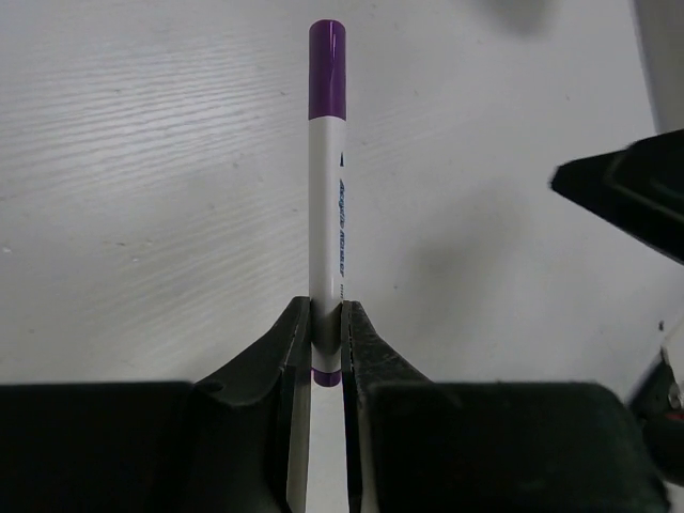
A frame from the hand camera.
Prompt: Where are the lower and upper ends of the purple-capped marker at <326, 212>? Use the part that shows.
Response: <326, 386> and <327, 20>

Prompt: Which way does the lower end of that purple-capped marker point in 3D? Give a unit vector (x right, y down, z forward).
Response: [0.00, 1.00, 0.09]

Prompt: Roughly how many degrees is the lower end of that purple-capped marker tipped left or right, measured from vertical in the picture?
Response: 0°

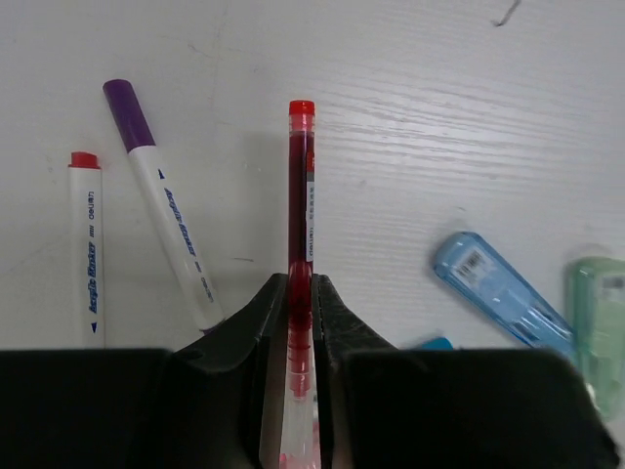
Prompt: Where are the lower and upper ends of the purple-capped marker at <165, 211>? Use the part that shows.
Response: <212, 328> and <113, 79>

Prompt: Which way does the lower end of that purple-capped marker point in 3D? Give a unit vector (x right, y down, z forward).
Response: [0.33, 0.94, 0.11]

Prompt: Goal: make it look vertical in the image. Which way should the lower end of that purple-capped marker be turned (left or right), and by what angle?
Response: Turn it left by 22°

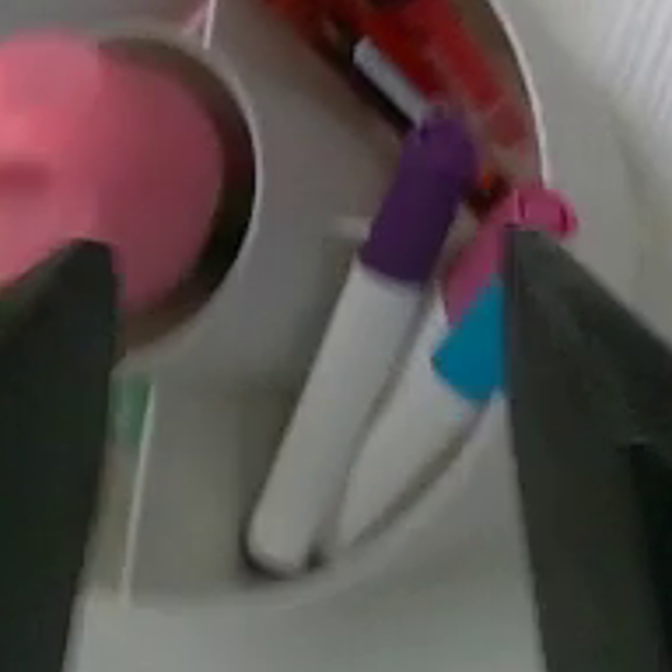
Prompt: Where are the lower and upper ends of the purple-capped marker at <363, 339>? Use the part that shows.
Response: <267, 570> and <454, 119>

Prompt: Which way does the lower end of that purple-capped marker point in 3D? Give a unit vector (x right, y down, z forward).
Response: [-0.30, 0.73, 0.62]

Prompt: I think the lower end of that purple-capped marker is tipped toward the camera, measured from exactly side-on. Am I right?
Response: No

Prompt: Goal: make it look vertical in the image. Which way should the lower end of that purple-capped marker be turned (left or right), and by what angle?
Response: Turn it right by 23°

